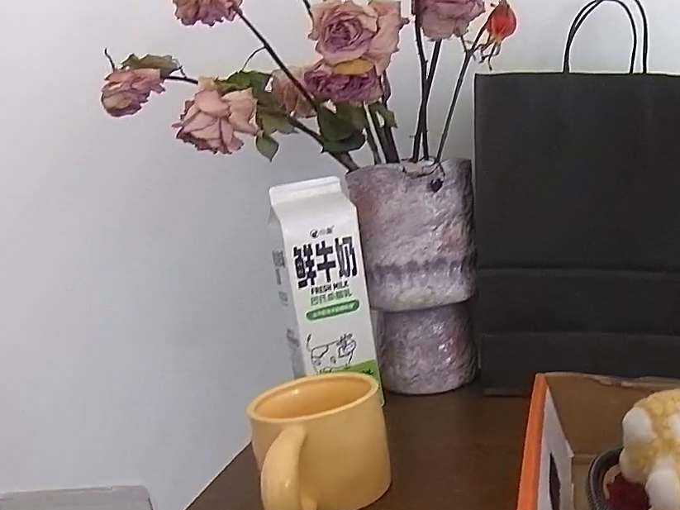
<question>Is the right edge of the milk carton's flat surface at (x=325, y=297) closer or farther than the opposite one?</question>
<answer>farther</answer>
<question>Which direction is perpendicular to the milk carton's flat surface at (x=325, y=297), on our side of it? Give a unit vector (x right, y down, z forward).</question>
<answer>[0.28, 0.02, -0.96]</answer>
